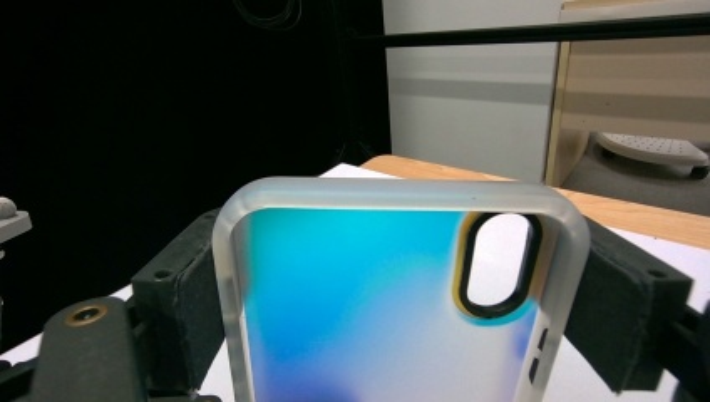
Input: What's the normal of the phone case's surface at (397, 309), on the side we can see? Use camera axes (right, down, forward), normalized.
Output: (0.06, 0.35, -0.93)
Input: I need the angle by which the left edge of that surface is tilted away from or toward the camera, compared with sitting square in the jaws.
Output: toward by 3 degrees
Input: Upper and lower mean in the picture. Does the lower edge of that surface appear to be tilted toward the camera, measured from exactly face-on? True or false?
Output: false
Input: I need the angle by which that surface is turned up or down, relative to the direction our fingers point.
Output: down by 2 degrees
